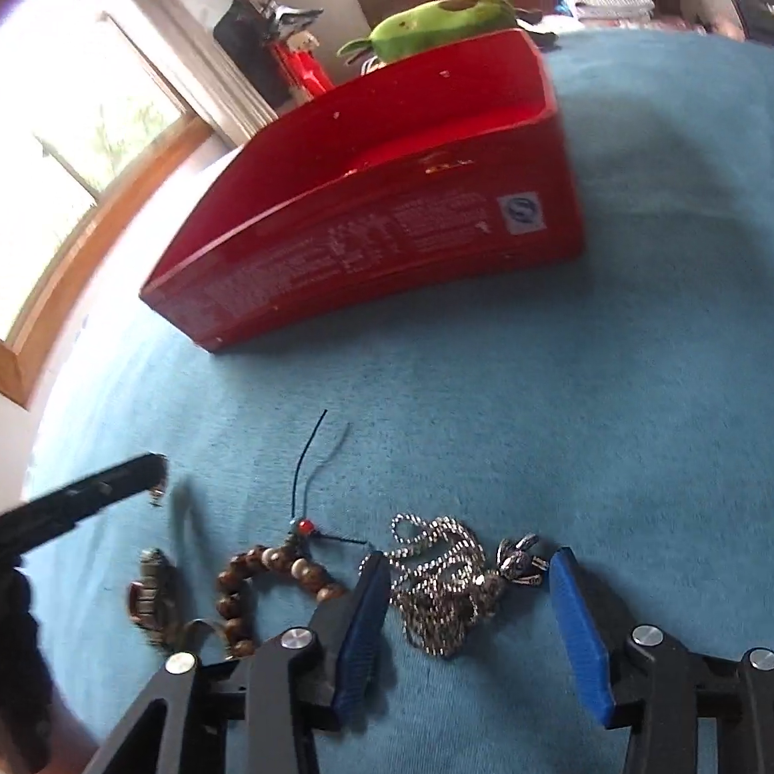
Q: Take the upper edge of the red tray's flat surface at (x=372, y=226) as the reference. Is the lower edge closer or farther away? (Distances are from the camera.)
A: farther away
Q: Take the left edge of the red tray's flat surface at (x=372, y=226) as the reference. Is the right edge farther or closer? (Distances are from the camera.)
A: closer
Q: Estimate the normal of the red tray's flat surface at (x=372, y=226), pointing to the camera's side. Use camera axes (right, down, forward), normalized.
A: (-0.15, 0.84, -0.51)
